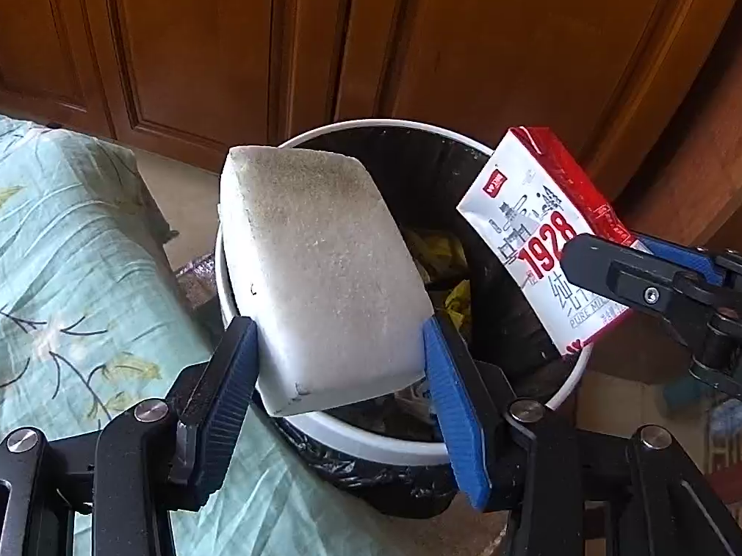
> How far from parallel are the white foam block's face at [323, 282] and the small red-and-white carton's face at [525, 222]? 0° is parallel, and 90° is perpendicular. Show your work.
Normal (right, down, forward): (0.40, -0.51, -0.76)
Other normal: (-0.80, 0.33, -0.50)
Result: 84 deg
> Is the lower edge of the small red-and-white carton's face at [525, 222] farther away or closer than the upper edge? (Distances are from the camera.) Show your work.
Normal (right, down, forward): (-0.80, 0.33, -0.50)
Result: farther away
